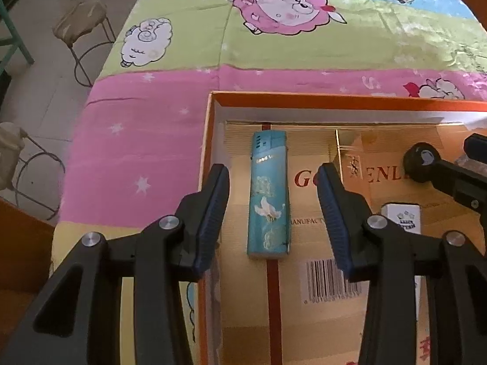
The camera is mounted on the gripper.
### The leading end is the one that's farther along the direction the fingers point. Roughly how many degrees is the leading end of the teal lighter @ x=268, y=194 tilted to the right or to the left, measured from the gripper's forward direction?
1 degree left

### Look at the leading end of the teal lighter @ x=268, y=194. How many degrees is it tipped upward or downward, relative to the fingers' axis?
34 degrees up

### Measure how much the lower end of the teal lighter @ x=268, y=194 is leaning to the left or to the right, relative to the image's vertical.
1 degree right

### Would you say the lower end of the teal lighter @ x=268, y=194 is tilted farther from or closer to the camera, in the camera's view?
closer

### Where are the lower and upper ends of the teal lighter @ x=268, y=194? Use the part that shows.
x=269, y=258 and x=267, y=129

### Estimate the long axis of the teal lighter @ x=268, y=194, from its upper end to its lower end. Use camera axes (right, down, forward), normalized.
x=-0.04, y=0.92, z=-0.39

